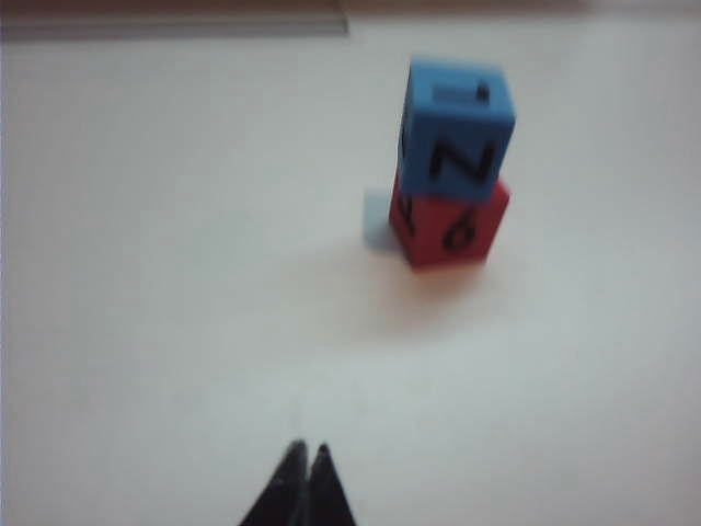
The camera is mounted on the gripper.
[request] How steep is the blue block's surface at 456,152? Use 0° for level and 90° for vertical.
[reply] 89 deg
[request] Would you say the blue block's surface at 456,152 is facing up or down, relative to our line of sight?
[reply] down
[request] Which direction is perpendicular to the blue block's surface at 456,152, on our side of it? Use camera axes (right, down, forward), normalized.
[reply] x=-0.07, y=0.71, z=-0.70
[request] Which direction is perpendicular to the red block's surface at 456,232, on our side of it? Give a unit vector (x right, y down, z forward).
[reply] x=0.26, y=0.70, z=-0.66
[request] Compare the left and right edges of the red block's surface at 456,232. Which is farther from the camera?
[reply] the right edge
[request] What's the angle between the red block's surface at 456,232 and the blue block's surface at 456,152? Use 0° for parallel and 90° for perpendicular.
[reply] 20 deg
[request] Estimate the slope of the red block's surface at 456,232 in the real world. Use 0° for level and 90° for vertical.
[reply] 89 deg
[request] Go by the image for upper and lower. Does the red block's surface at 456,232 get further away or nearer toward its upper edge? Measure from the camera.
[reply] nearer
